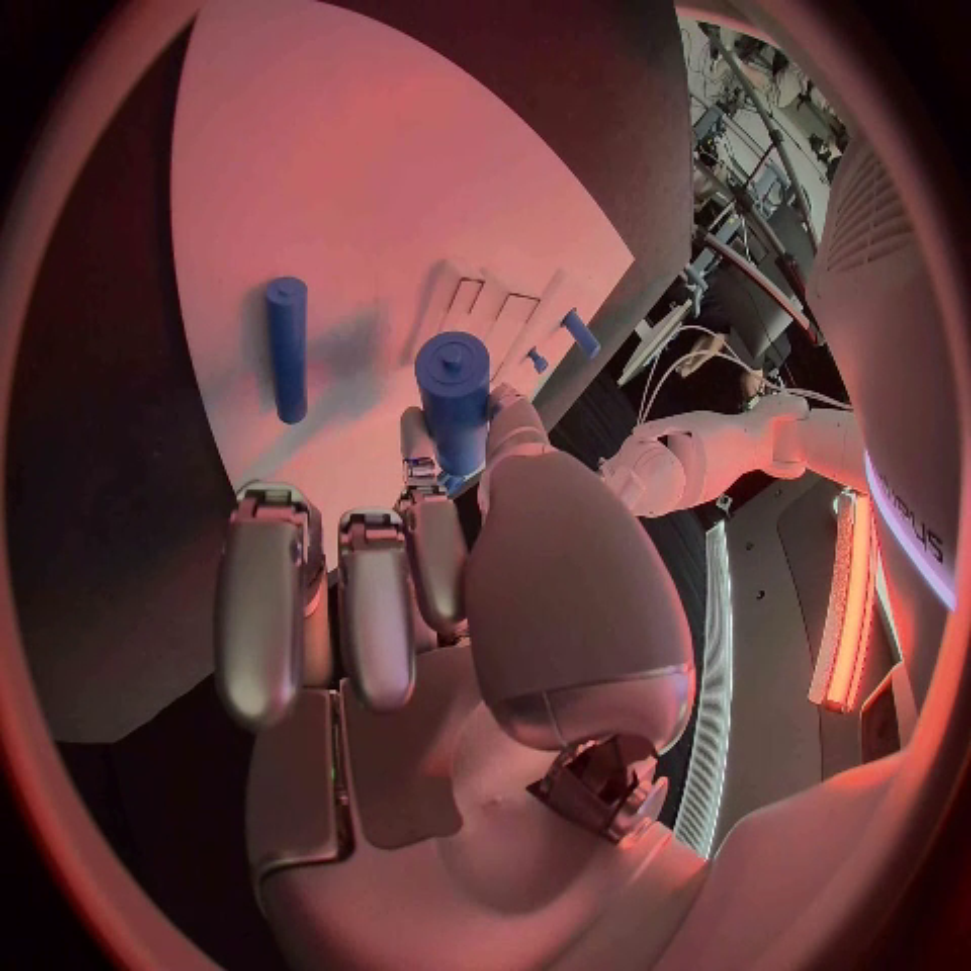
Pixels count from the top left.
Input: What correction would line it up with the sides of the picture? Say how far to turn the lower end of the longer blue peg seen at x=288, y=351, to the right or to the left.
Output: Turn it 3 degrees left
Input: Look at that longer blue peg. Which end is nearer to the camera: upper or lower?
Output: Upper
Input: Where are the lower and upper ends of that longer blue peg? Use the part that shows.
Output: x=294, y=424 and x=286, y=277
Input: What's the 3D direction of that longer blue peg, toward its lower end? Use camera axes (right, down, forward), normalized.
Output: [-0.43, 0.53, 0.73]
